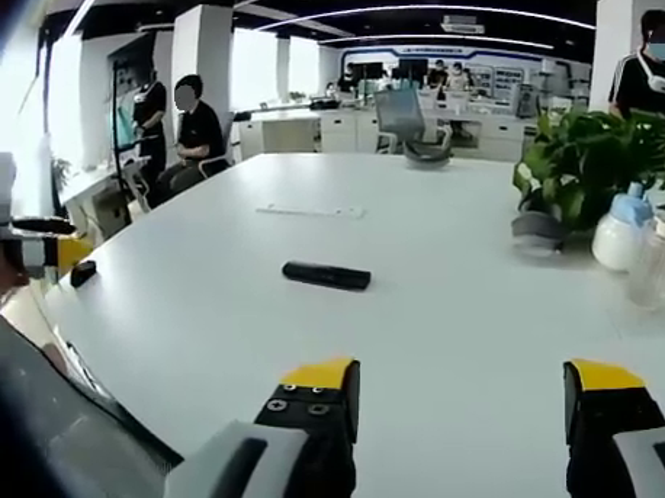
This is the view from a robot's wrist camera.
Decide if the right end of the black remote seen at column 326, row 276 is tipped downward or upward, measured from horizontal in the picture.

Downward.

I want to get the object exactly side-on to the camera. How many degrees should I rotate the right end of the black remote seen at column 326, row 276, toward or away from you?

Turn it away from me by 26°.

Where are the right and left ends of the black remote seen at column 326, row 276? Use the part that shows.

column 370, row 282 and column 282, row 268

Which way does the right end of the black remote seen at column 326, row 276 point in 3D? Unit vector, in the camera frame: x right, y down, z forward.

[0.90, 0.10, -0.42]

